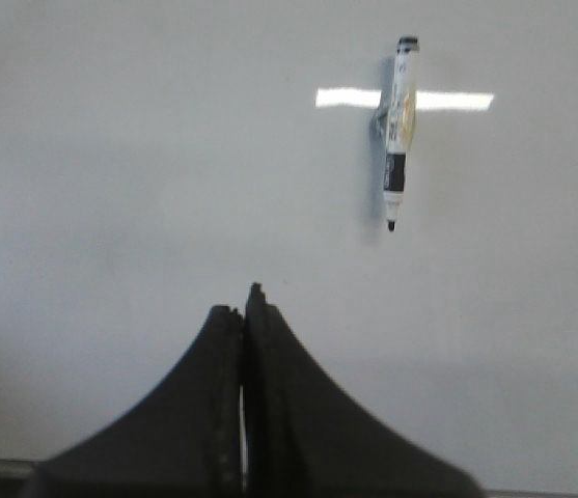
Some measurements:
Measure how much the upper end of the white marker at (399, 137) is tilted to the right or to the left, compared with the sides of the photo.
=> right by 6 deg
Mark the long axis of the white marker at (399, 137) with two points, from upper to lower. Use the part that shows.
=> (410, 36) and (388, 230)
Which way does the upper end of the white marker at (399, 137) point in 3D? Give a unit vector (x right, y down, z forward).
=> x=0.09, y=-0.99, z=-0.13
